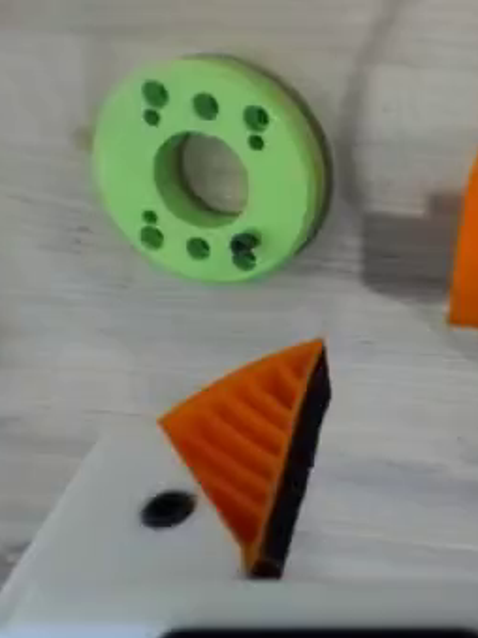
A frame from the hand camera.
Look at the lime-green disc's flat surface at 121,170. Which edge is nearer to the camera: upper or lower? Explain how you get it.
Normal (right, down, forward): (-0.36, 0.40, -0.84)
Result: The upper edge

